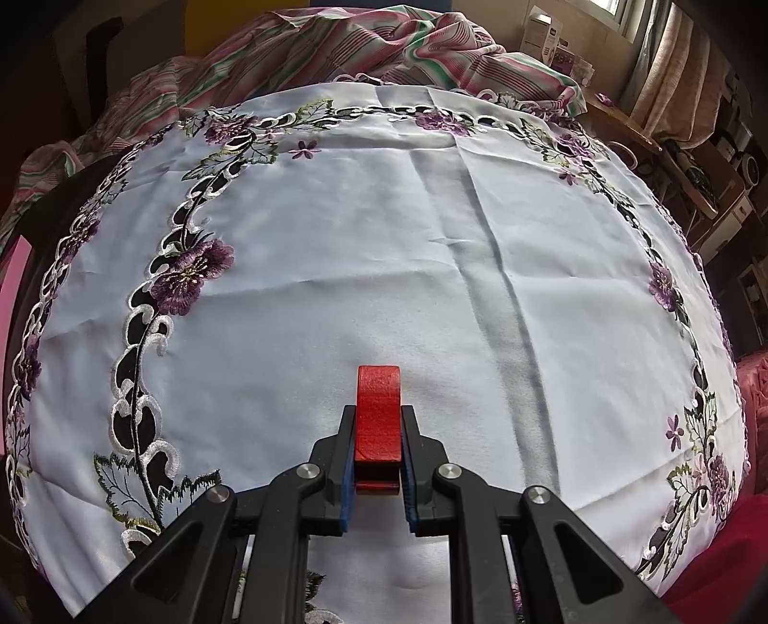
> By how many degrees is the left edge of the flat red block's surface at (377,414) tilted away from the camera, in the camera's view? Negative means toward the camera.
3
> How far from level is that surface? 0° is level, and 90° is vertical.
12°
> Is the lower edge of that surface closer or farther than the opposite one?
Closer
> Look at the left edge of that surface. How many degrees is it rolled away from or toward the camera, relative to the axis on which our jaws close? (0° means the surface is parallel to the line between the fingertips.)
3° away from the camera
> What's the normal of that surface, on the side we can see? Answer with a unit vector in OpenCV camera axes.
[-0.03, -0.64, -0.77]
